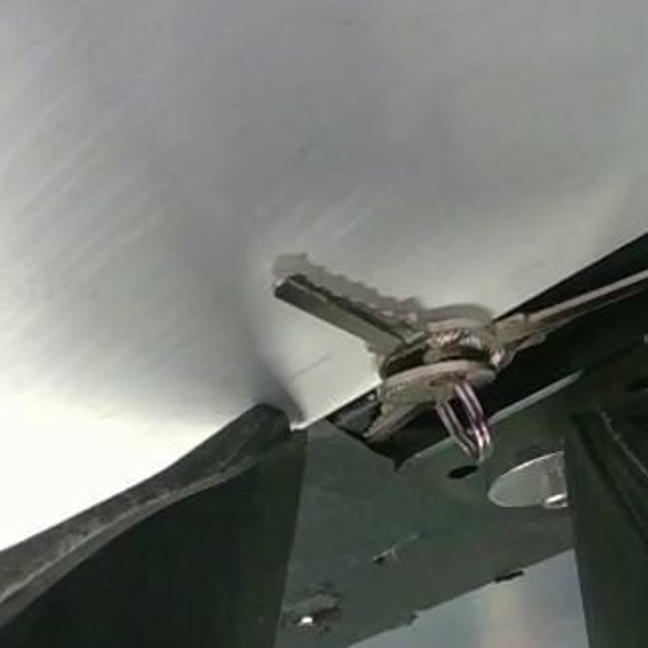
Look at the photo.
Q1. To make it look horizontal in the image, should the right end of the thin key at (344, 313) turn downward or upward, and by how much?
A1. turn it 25 deg up

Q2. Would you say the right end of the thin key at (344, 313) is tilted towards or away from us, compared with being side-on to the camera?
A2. away

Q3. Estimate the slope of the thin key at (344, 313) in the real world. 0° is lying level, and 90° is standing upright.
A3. 2 deg

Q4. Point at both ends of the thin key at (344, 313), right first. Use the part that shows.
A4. (412, 345) and (276, 281)

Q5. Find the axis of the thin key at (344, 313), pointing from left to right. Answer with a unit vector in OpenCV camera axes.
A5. (0.69, 0.31, 0.65)

